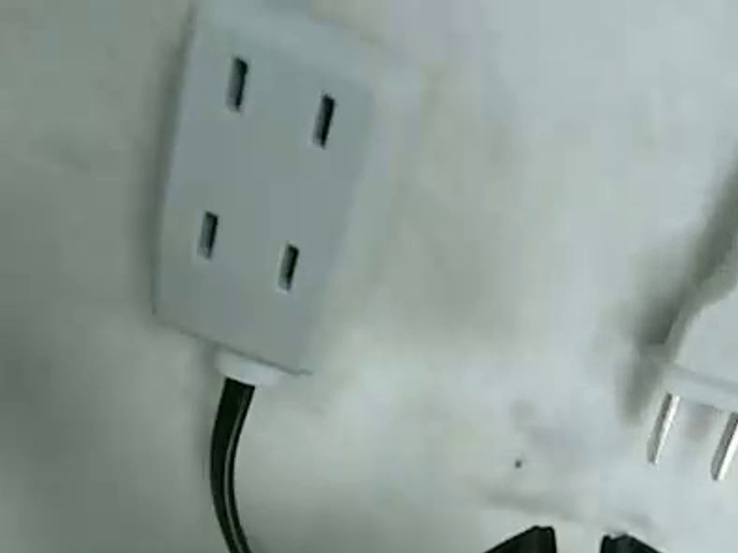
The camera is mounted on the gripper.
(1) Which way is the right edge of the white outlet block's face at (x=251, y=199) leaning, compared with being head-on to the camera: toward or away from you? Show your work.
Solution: Normal (right, down, forward): [-0.27, 0.29, -0.92]
Result: Toward me.
